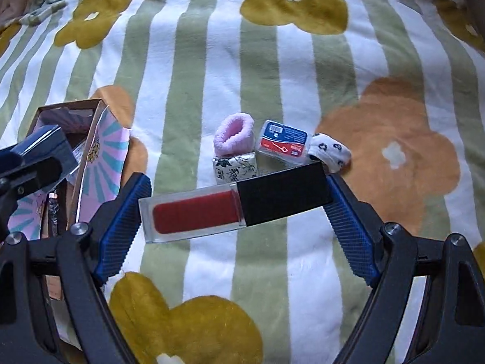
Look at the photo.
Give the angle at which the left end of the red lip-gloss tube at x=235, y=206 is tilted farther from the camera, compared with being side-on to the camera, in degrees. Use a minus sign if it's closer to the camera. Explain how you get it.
Ends: left x=142, y=223; right x=327, y=180
Axis, right to left (right, down, forward): (-0.97, 0.23, -0.07)
Result: -2
